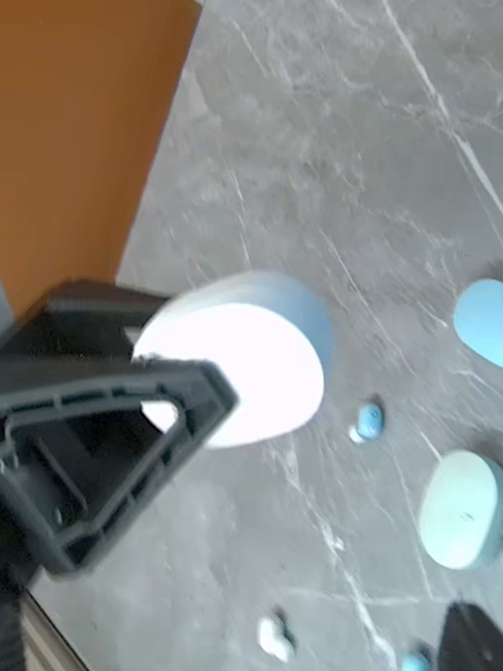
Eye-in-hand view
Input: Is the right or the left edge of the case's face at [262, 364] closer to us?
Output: right
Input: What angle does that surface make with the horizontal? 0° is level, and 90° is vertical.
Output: 54°
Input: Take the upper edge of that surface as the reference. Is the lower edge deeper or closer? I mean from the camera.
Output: deeper
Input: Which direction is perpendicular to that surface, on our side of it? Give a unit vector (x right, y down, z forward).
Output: (-0.18, 0.45, -0.88)
